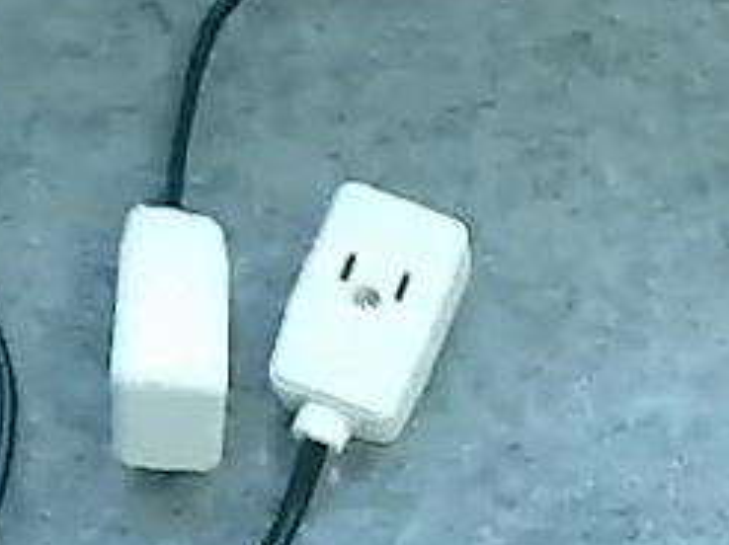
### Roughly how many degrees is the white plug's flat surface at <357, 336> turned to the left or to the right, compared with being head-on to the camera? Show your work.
Normal (right, down, forward): x=-0.10, y=-0.43, z=-0.90
Result: 7 degrees left

